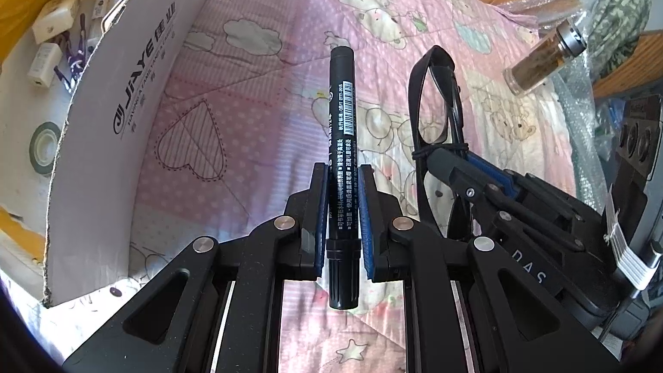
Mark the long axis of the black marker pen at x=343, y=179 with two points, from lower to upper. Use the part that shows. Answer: x=343, y=309 and x=343, y=46
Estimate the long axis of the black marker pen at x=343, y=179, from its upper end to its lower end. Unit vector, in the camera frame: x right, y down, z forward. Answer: (-0.01, 0.99, -0.15)
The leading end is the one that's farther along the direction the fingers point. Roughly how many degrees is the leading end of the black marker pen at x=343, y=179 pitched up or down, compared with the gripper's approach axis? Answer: 48° up
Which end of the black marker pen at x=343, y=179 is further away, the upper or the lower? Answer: The upper end
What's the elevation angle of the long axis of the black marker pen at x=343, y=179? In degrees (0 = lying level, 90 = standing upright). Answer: 3°
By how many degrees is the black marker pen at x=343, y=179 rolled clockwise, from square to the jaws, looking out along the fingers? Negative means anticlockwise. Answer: 0
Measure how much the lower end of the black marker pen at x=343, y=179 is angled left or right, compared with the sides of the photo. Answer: 0°
